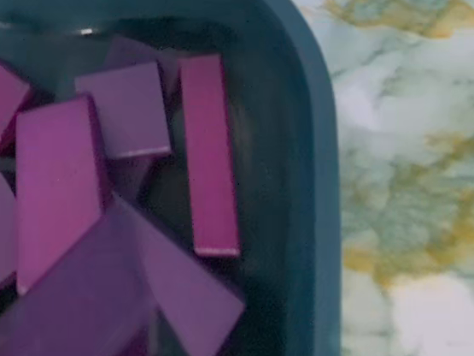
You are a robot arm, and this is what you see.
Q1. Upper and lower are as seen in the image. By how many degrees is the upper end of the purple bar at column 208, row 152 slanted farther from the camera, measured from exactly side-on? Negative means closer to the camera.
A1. 4

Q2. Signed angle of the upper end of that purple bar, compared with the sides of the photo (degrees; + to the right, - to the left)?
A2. -5

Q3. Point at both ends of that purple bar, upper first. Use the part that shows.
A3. column 199, row 55 and column 218, row 256

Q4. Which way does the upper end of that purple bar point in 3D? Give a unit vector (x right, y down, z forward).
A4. (-0.06, -1.00, 0.04)

